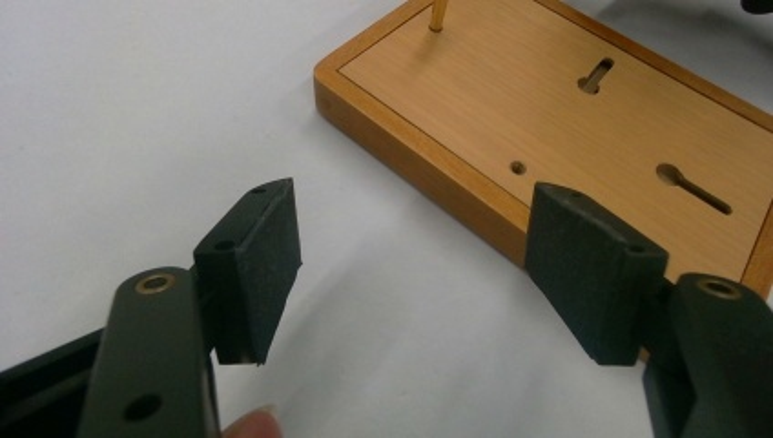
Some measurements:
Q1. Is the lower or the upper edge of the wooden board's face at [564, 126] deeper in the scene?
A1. The upper edge

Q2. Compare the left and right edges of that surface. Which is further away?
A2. The right edge

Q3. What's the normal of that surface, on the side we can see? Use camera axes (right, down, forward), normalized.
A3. (0.07, -0.46, -0.88)

